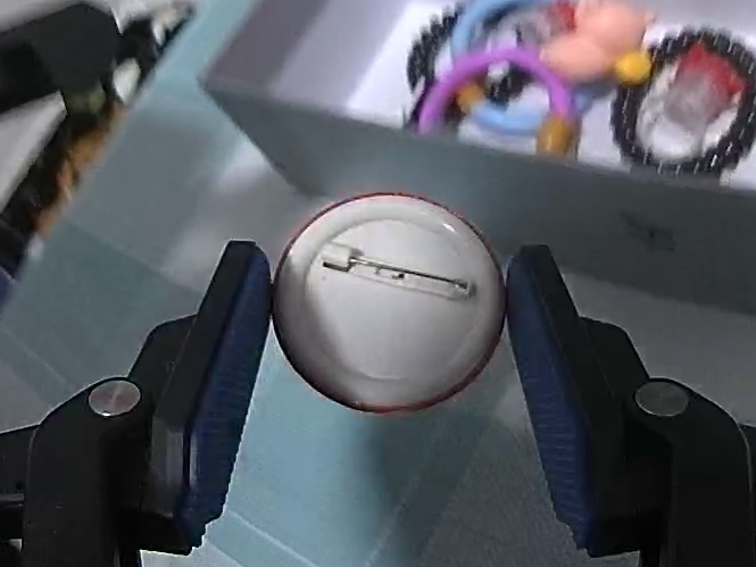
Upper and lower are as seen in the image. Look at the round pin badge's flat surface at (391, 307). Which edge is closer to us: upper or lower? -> The lower edge.
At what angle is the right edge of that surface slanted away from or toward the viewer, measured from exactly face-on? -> 3° toward the viewer.
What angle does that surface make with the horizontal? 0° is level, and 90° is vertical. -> 24°.
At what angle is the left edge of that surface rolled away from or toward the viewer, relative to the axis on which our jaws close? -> 3° away from the viewer.
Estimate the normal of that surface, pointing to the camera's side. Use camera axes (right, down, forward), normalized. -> (-0.07, -0.24, -0.97)
